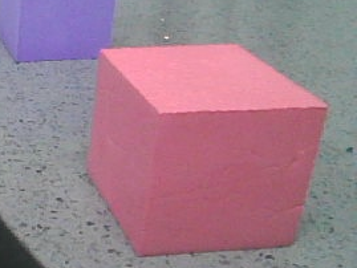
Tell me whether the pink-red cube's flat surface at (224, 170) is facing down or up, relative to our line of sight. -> Down
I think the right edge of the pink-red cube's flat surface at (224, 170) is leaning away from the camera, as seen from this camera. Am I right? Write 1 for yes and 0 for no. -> 1
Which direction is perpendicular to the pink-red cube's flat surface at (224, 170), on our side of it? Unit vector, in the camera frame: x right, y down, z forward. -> x=0.39, y=0.46, z=-0.80
